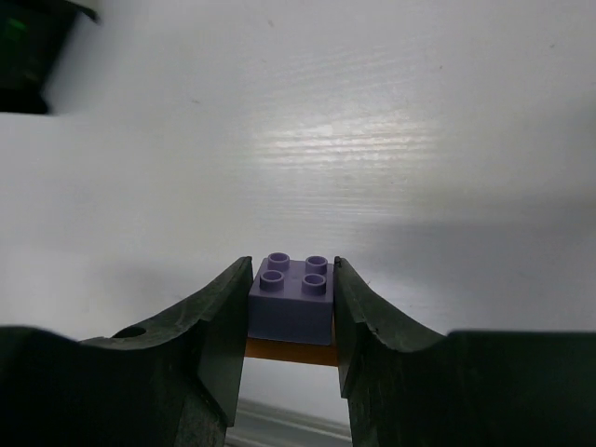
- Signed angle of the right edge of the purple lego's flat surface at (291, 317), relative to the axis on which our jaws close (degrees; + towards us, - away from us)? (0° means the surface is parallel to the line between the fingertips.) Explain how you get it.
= Normal (right, down, forward): (-0.11, 0.33, -0.94)
Line between the fingertips: (1.00, 0.00, -0.03)
Result: 5
